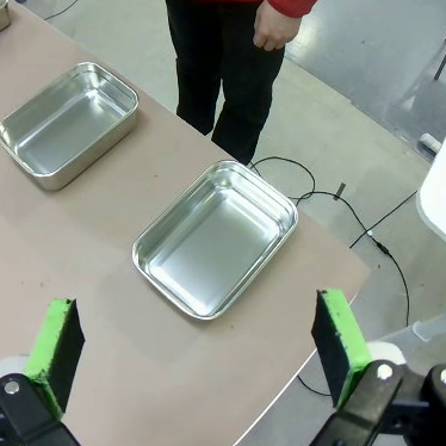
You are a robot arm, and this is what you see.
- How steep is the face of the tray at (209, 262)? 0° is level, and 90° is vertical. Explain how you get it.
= Normal (right, down, forward): x=0.12, y=-0.38, z=-0.92
Up: x=0.12, y=-0.41, z=-0.91
Result: 2 deg
